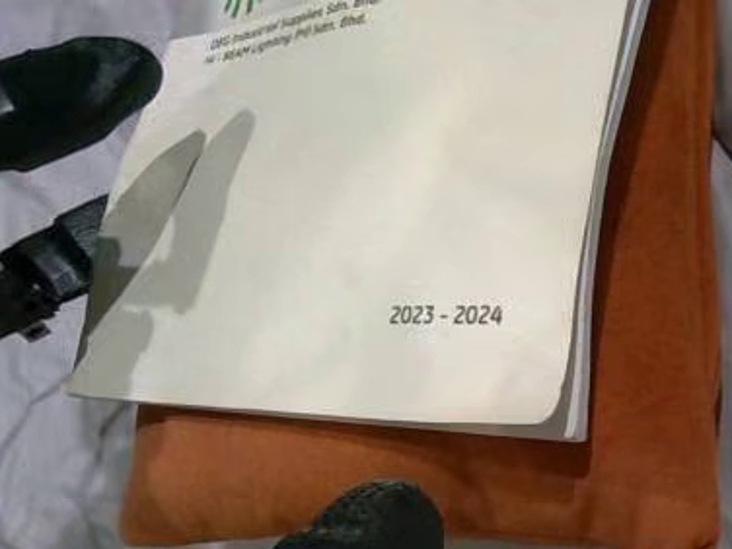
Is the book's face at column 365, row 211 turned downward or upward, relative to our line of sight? Up
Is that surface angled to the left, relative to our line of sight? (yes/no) Yes
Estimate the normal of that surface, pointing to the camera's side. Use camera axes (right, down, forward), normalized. [-0.66, -0.37, -0.66]
